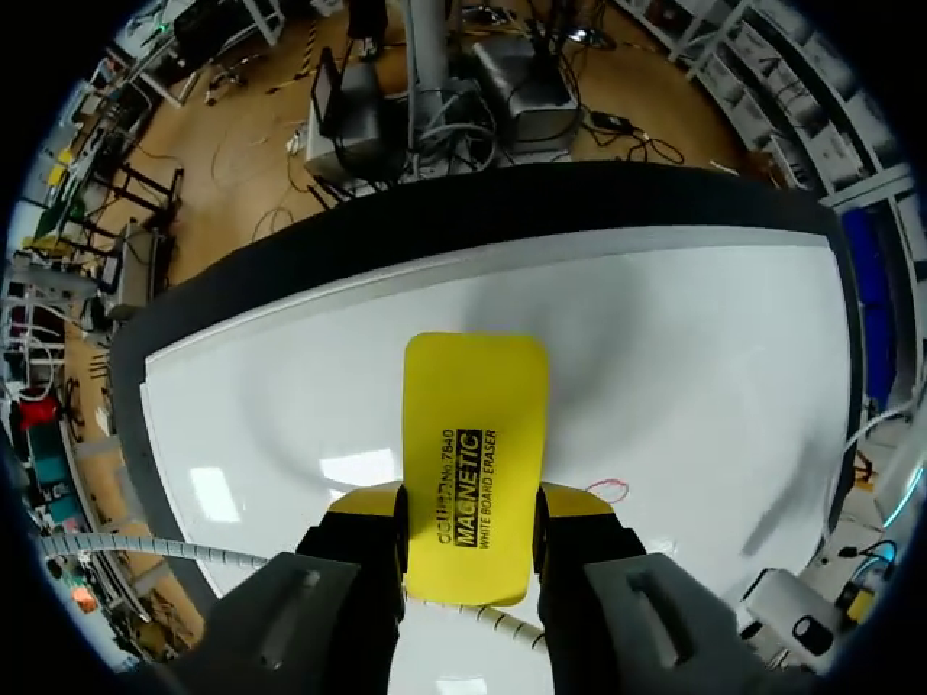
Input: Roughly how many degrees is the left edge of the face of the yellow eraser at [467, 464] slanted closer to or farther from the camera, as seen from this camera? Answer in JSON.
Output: {"direction": "farther", "degrees": 3}
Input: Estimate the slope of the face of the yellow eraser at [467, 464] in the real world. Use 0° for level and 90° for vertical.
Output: 4°
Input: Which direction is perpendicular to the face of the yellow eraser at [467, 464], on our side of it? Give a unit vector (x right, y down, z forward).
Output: x=-0.07, y=-0.09, z=-0.99
